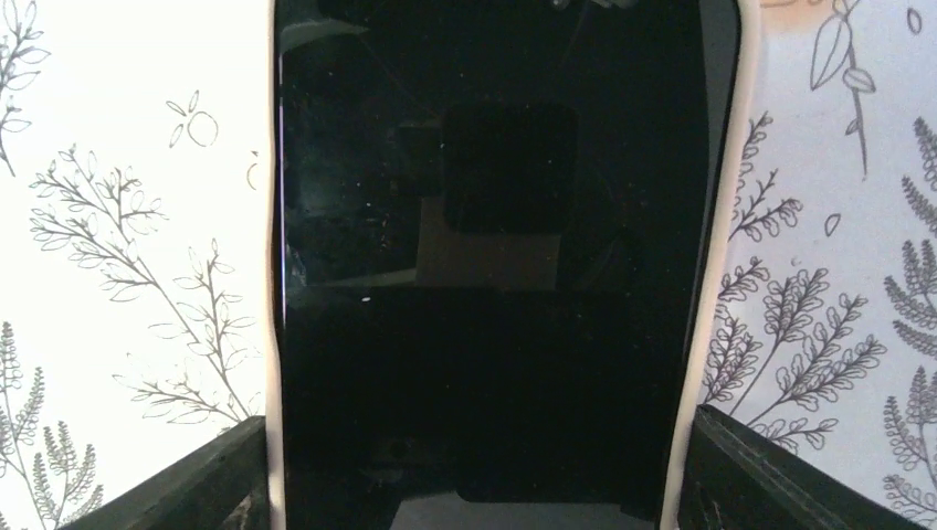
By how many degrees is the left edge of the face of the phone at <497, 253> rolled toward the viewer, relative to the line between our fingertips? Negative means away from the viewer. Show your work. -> Normal (right, down, forward): (0.01, 0.16, -0.99)
Line between the fingertips: (1.00, -0.01, -0.04)
Result: 3
